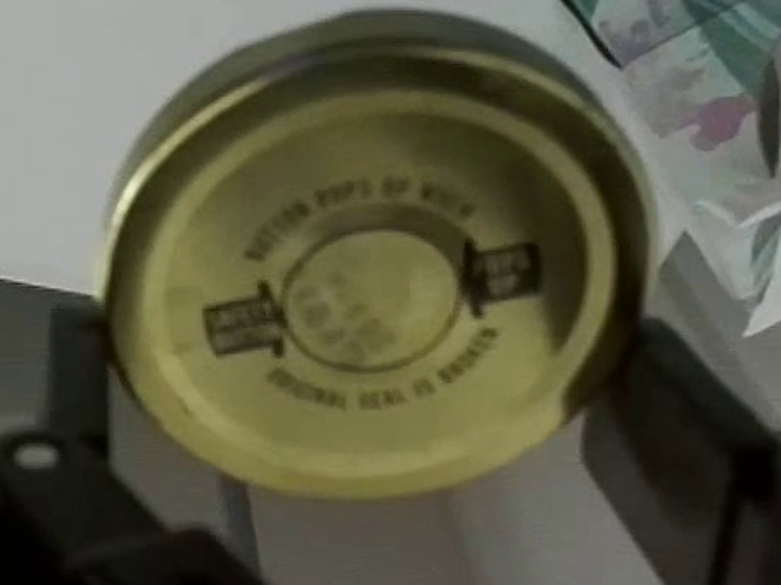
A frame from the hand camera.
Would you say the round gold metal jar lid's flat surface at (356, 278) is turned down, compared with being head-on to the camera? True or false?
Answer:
true
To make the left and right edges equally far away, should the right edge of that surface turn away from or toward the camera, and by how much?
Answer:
turn it 9 degrees toward the camera
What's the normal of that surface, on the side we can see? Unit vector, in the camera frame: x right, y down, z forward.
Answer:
[0.17, 0.42, -0.89]
